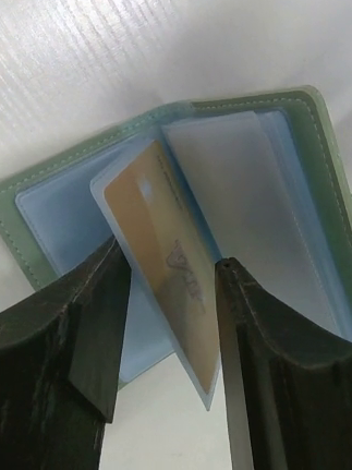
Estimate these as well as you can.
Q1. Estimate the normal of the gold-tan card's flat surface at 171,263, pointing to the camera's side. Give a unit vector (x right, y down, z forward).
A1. x=0.87, y=-0.21, z=-0.45

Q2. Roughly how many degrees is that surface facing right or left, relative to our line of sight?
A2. 62° right

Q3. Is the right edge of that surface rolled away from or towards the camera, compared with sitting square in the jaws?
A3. away from the camera

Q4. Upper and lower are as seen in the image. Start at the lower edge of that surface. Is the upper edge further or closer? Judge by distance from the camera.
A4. further

